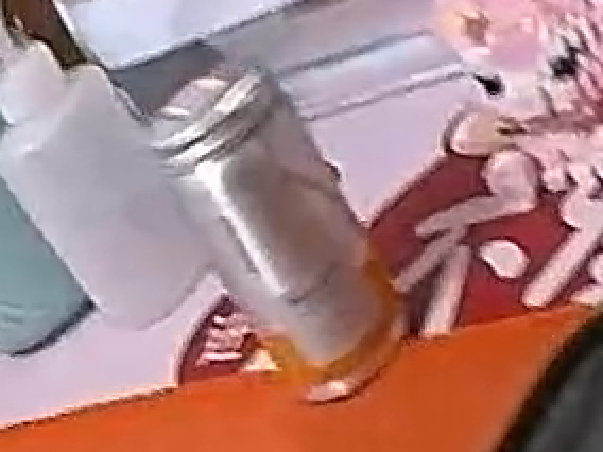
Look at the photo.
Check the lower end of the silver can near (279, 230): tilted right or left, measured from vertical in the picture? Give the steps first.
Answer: Ends: lower (368, 381); upper (197, 75)
Result: right
